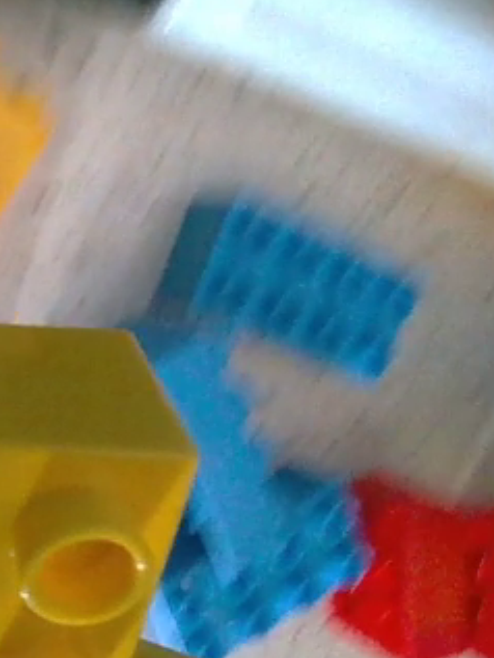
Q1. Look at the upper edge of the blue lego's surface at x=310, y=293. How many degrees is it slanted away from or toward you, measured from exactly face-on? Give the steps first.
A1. Normal (right, down, forward): [0.58, 0.13, -0.81]
Result: 7 degrees toward

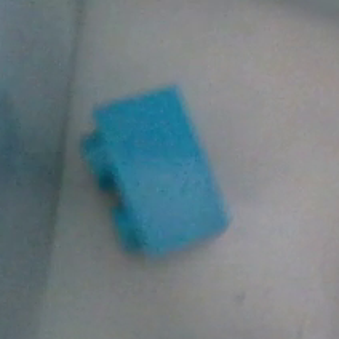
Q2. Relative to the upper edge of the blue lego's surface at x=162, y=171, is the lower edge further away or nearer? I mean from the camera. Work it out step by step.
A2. Normal (right, down, forward): [-0.05, -0.26, -0.96]
Result: Nearer

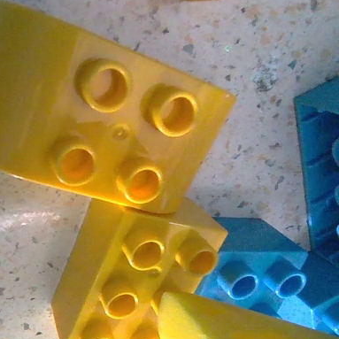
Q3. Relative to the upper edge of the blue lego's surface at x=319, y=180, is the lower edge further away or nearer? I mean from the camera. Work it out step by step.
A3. Normal (right, down, forward): [0.19, 0.50, -0.84]
Result: Further away

